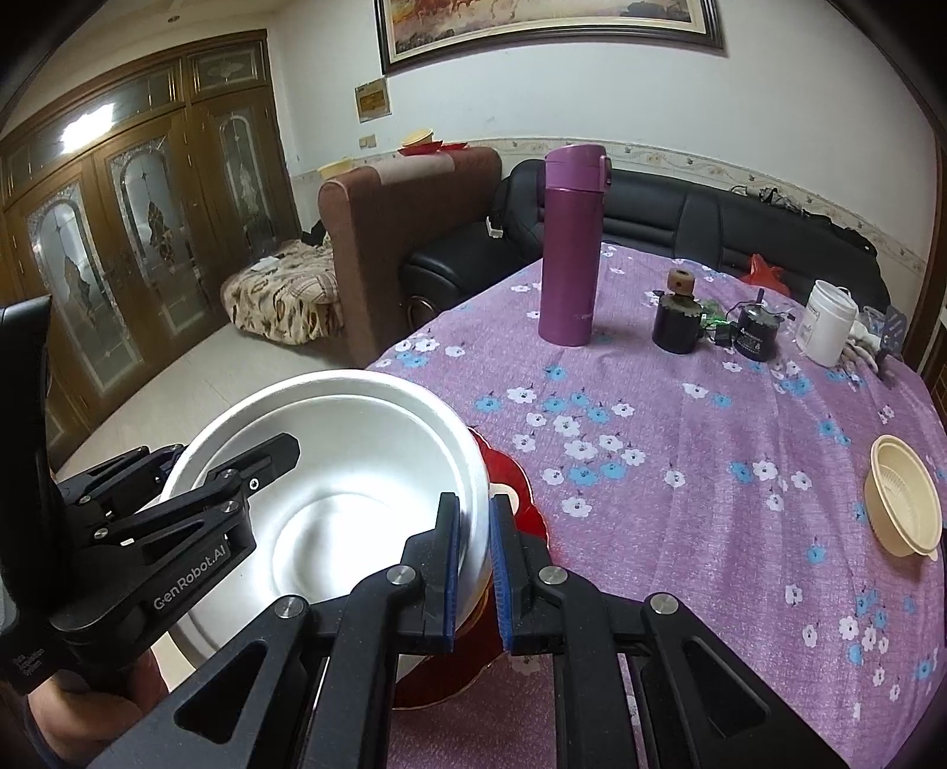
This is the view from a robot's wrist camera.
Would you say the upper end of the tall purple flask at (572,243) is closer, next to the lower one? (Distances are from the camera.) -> Yes.
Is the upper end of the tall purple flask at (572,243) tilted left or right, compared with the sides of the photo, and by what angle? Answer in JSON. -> {"direction": "right", "degrees": 4}
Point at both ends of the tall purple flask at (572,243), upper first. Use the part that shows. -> (576,142) and (563,346)
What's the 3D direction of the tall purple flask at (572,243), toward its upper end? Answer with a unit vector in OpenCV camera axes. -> [-0.02, -0.83, -0.55]
